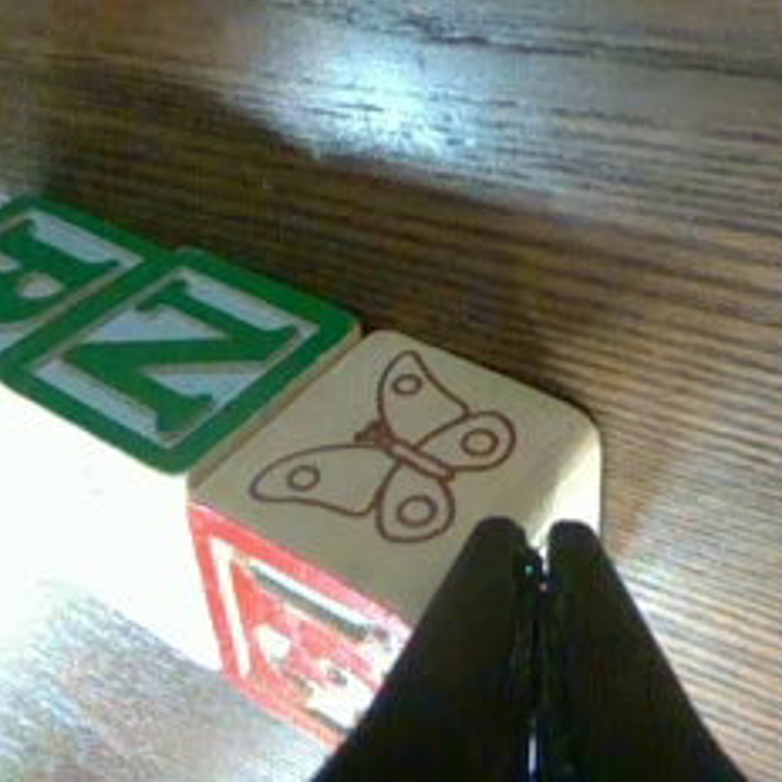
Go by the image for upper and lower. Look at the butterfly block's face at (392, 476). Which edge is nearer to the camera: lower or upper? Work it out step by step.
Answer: Normal (right, down, forward): [-0.07, -0.72, -0.69]
Result: the lower edge
